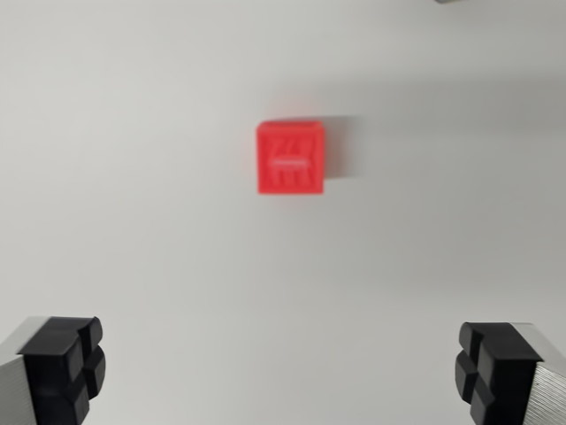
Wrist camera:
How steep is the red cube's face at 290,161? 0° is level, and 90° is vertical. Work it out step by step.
Normal (right, down, forward): (-0.01, 0.25, -0.97)
Up: (-0.03, 0.28, -0.96)
Result: 2°
